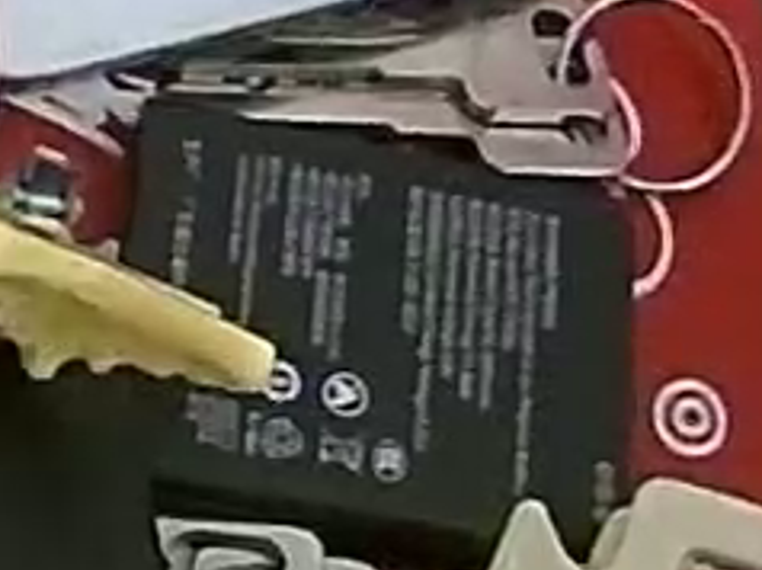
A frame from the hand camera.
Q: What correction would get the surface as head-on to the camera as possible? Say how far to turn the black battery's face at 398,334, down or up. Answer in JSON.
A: {"turn": "down", "degrees": 24}
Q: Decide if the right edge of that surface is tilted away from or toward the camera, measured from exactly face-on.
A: Away
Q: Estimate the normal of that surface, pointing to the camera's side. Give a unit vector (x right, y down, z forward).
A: [0.36, -0.40, -0.84]
